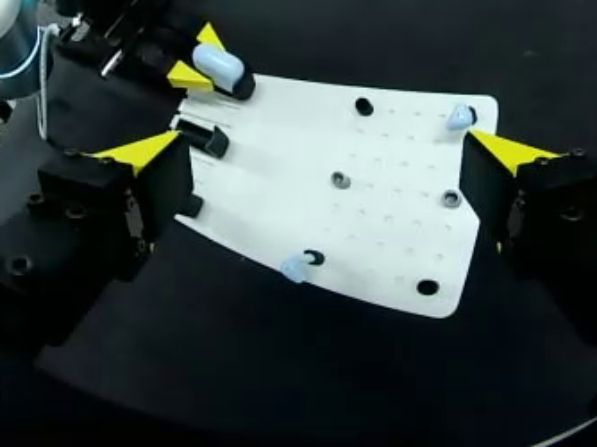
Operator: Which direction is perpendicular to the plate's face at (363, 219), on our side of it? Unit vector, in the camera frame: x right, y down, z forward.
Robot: (-0.44, -0.18, -0.88)
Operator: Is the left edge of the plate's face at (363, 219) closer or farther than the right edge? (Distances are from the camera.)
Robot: Farther.
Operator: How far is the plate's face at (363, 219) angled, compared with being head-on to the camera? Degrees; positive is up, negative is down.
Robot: 10
